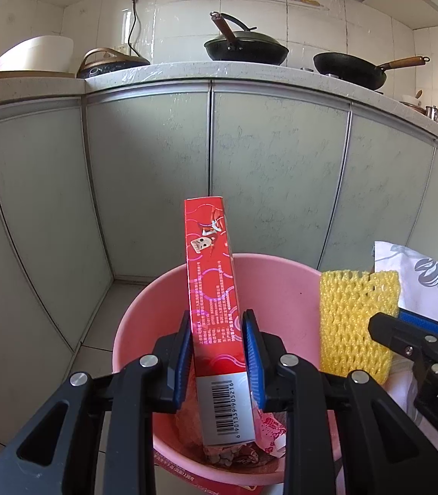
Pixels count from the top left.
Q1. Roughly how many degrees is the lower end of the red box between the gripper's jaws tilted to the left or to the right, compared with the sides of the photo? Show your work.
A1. Ends: lower (231, 444); upper (202, 197)
Result: To the right by 6 degrees.

